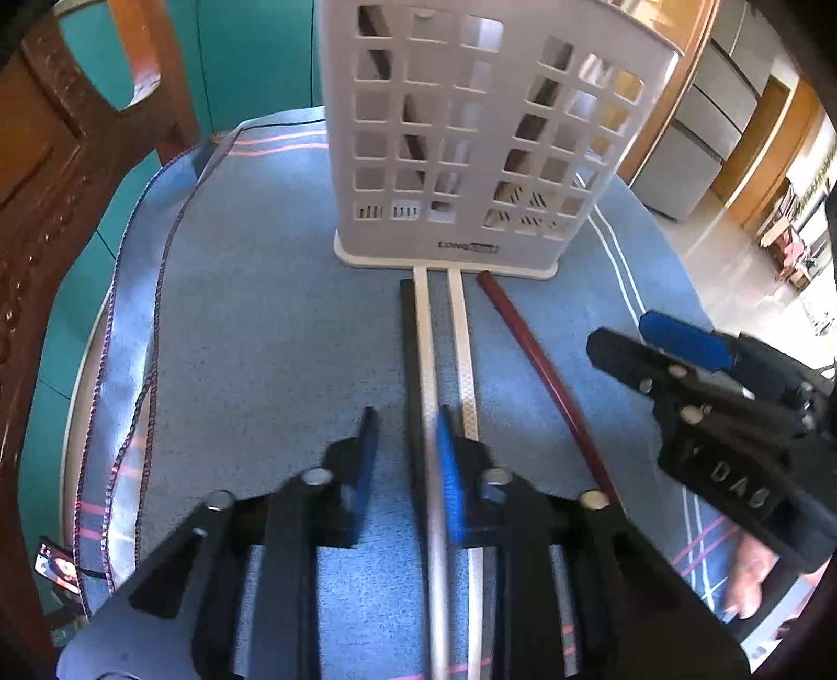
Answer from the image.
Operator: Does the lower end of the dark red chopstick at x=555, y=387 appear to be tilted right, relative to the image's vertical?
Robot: yes
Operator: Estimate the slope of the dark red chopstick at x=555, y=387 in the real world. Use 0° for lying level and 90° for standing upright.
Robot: 2 degrees
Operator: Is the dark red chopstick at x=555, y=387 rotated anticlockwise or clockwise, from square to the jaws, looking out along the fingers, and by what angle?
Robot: anticlockwise by 32 degrees
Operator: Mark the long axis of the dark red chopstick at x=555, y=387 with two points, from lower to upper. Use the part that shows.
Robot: x=616, y=507 and x=482, y=273
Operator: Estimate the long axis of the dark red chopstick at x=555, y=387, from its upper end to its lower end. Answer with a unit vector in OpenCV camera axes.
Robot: [0.43, 0.82, -0.37]
